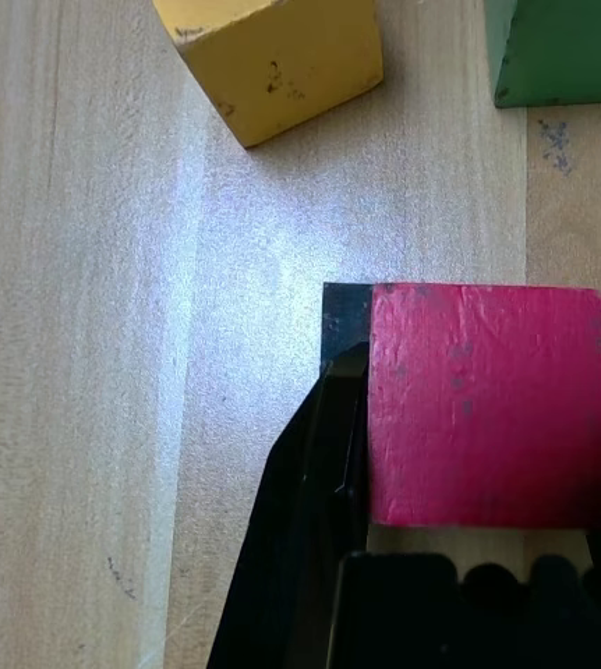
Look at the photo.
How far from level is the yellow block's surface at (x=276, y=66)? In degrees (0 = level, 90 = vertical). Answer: 83 degrees
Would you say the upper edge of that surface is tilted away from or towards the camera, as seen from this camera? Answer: towards
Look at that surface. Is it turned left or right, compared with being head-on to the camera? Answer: right
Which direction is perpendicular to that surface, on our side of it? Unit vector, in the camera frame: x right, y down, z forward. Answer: x=0.40, y=0.86, z=-0.32
